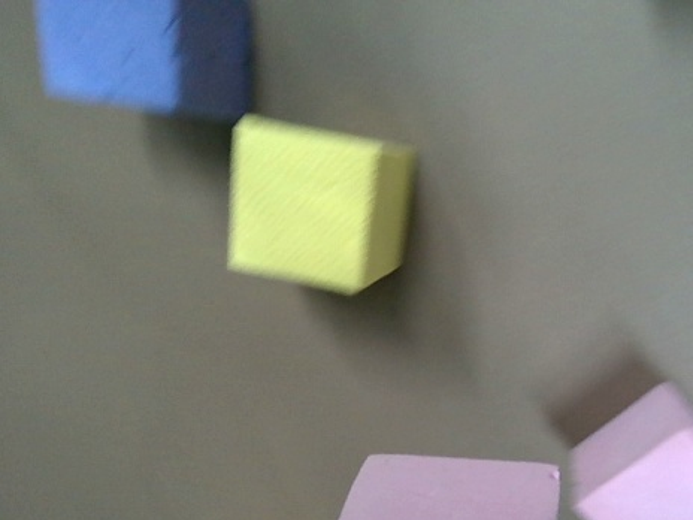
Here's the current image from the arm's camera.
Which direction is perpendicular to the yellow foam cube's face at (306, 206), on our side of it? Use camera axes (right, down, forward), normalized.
x=-0.34, y=0.14, z=-0.93
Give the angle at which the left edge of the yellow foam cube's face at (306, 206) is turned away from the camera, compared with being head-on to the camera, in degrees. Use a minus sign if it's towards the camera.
23
